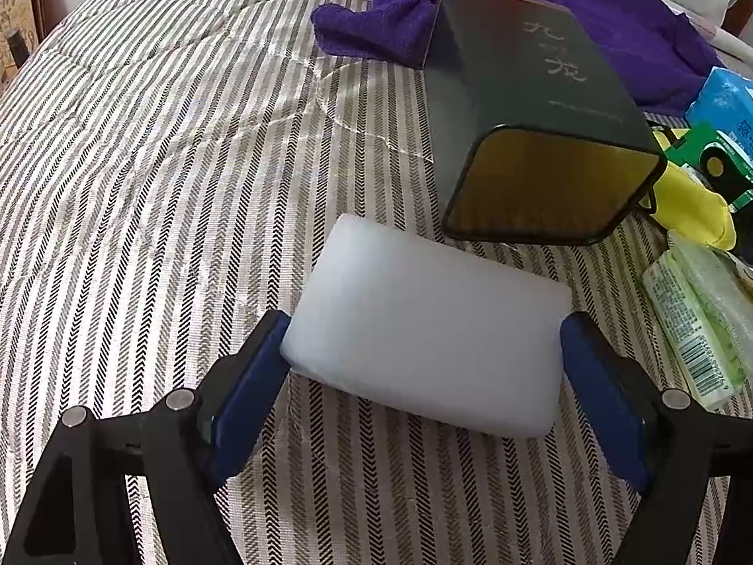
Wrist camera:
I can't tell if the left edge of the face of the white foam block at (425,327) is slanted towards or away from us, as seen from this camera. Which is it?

Towards

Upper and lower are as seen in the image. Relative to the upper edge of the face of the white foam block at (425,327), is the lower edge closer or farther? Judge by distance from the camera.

Closer

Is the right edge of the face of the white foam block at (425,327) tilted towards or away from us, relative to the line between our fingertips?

Away

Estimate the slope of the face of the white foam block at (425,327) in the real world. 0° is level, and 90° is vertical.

1 degree

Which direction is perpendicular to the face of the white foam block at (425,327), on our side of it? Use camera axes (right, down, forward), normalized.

[0.08, -0.42, -0.91]

